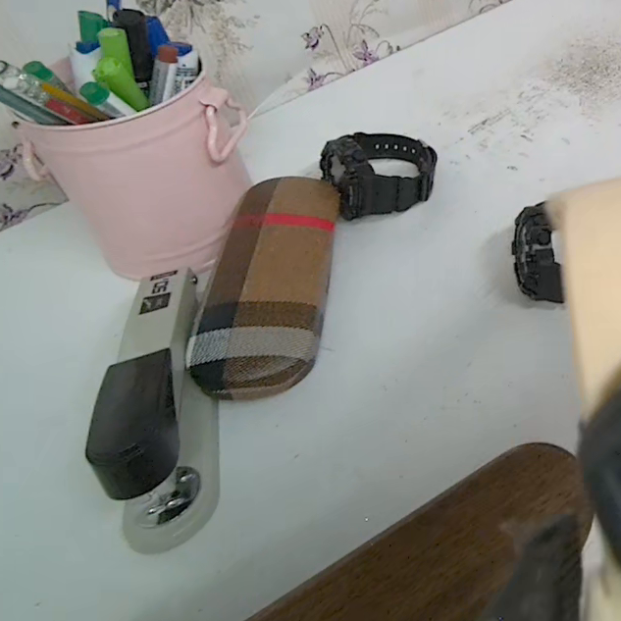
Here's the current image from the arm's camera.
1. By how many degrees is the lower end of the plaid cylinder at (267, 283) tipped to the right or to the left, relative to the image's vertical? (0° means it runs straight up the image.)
Left by 14 degrees
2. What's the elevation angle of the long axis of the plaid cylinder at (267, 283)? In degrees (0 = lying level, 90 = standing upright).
4 degrees
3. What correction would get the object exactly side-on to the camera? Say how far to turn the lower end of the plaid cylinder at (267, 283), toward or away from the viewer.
Turn it away from the viewer by 40 degrees
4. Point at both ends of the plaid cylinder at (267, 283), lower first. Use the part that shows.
(238, 399) and (294, 174)
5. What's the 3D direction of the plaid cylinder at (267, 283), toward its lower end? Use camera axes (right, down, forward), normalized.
[-0.10, 0.79, -0.61]
